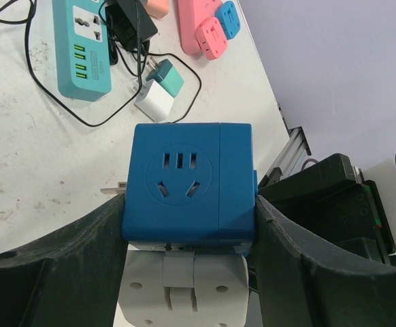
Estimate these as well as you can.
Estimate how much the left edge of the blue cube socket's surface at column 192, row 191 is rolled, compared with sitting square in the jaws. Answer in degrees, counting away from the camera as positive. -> 3
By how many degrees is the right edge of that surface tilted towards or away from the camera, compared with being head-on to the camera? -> 5 deg towards
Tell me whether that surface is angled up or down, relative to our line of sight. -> Up
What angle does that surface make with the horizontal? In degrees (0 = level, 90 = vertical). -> 54 deg
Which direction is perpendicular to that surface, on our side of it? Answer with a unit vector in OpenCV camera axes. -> [-0.07, -0.46, -0.89]
